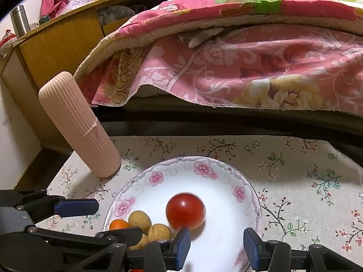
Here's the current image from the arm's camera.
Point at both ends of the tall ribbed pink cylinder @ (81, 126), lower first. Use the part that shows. (114, 174) and (53, 77)
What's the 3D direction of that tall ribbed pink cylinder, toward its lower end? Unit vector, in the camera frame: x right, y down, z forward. x=0.25, y=0.76, z=0.60
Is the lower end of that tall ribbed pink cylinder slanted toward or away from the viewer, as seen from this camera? Away from the viewer.
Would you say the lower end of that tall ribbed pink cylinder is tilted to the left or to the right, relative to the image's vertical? To the right.
